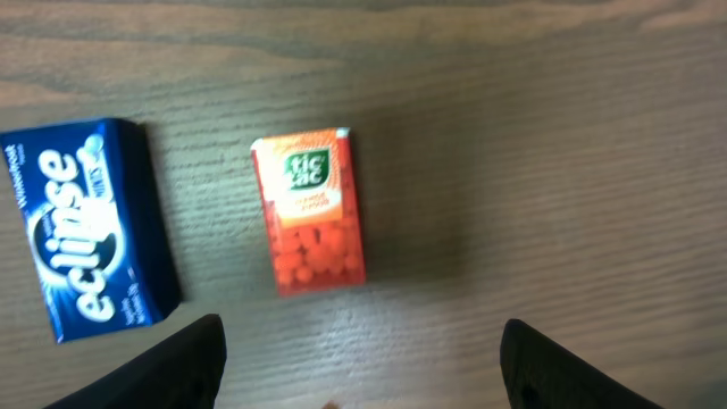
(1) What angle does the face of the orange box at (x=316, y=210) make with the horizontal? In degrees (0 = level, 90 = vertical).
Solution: 1 degree
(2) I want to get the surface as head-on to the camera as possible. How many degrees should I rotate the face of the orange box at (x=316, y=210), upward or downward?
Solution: turn it up by 7 degrees
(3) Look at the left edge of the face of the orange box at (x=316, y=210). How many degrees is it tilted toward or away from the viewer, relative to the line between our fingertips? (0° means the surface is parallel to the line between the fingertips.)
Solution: toward by 9 degrees
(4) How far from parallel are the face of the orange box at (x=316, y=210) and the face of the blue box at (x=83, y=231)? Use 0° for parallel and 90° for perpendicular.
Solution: 1 degree
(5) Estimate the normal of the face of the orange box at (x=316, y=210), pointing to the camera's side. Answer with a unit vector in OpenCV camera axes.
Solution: x=0.16, y=0.10, z=-0.98
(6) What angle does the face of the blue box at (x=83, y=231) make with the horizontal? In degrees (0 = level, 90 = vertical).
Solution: 2 degrees
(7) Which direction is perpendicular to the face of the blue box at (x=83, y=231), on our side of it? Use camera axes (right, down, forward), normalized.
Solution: x=0.18, y=0.09, z=-0.98
